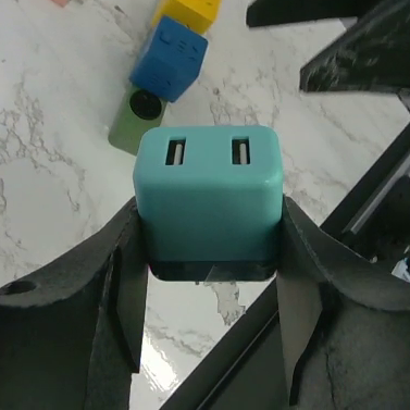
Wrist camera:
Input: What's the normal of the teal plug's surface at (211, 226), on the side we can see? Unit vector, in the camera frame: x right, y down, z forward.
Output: [-0.07, 0.67, -0.74]
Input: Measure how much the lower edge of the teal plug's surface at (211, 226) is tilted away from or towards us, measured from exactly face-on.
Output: away by 45°
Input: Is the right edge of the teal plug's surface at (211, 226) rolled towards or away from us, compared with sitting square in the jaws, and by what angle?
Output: towards by 3°
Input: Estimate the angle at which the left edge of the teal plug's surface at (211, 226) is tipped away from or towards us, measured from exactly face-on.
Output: away by 5°
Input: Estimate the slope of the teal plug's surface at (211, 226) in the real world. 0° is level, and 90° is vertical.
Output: 66°
